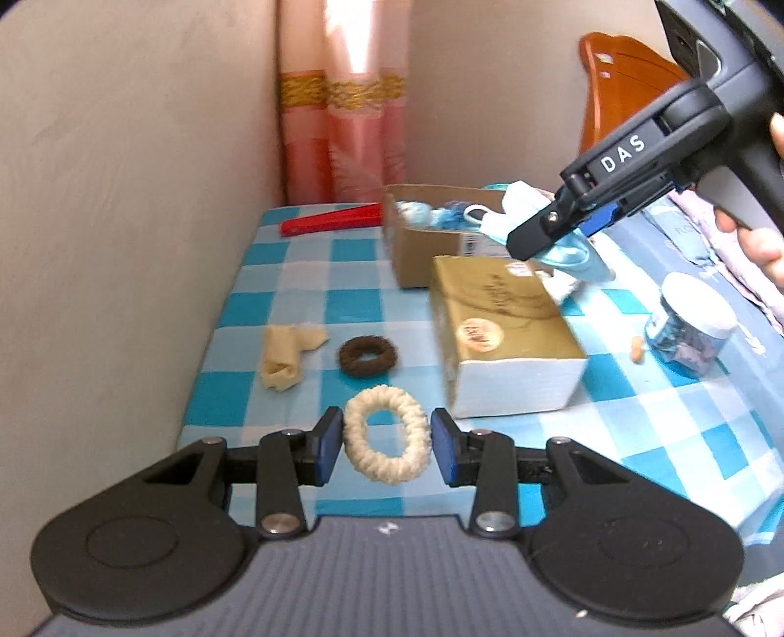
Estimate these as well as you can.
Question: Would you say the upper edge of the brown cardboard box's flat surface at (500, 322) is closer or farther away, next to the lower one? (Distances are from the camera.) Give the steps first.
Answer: Normal (right, down, forward): [0.03, -0.76, -0.64]
Result: farther away

